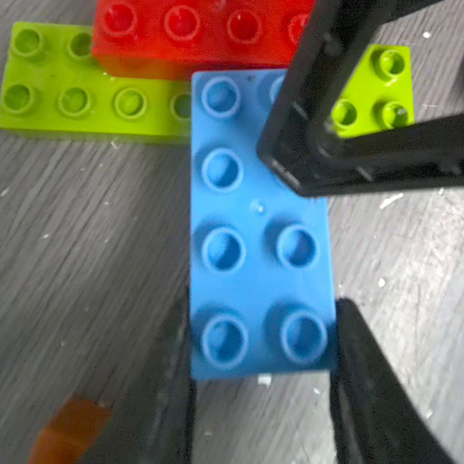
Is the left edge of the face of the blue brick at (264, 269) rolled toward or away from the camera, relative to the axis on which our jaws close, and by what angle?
3 degrees toward the camera
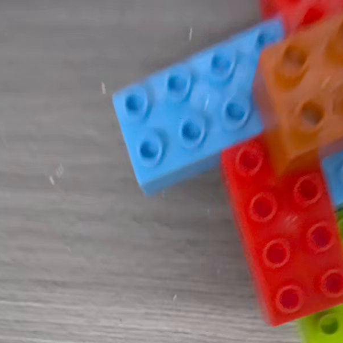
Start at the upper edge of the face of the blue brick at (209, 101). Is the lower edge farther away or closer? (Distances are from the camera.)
Closer
